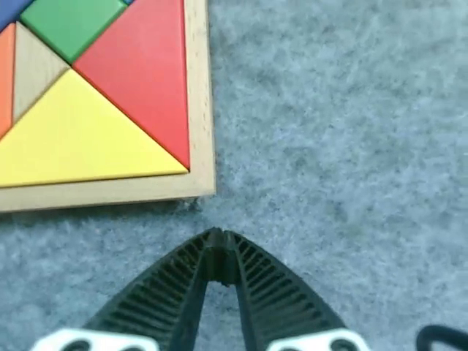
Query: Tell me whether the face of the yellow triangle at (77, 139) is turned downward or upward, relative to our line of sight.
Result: upward
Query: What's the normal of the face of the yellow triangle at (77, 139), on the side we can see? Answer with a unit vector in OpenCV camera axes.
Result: x=-0.06, y=-0.16, z=-0.99
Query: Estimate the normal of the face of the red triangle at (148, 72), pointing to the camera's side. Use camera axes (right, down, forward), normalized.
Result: x=-0.06, y=-0.16, z=-0.99
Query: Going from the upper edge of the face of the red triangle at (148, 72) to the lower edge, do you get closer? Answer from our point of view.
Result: yes
